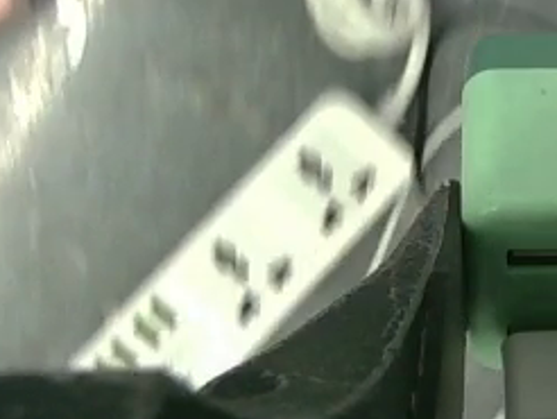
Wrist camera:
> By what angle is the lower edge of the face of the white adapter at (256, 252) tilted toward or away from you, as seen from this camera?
away by 11 degrees
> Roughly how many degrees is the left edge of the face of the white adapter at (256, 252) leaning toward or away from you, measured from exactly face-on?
away by 8 degrees
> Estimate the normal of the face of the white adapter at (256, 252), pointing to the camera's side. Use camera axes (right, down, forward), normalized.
[-0.12, 0.14, -0.98]
